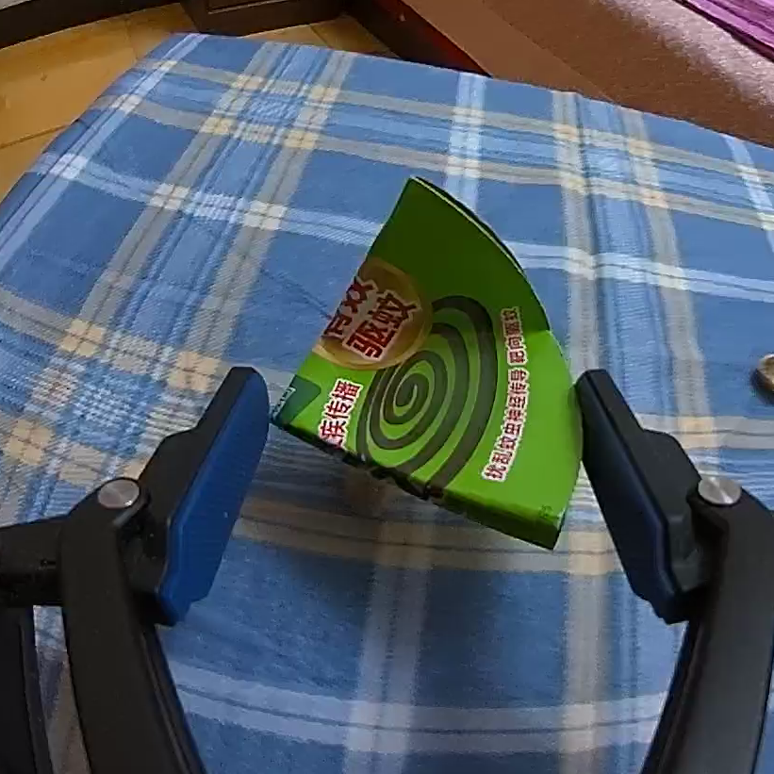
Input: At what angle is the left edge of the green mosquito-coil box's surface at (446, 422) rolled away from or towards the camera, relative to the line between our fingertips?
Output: 11° away
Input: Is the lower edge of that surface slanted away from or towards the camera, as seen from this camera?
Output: towards
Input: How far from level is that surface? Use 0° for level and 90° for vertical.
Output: 19°
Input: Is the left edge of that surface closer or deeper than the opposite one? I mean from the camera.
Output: deeper
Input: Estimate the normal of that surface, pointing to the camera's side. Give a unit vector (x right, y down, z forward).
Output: (-0.23, -0.48, -0.85)
